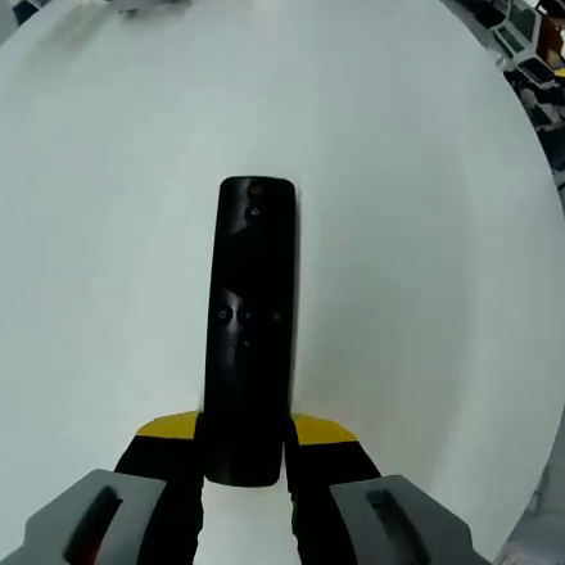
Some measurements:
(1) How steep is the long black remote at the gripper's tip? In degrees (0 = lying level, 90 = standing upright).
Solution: 2 degrees.
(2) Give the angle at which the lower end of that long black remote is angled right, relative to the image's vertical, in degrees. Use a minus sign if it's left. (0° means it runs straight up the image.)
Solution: -4
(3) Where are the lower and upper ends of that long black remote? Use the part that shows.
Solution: (239, 486) and (260, 177)
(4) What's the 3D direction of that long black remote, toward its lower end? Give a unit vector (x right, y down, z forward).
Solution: x=-0.05, y=0.98, z=-0.18
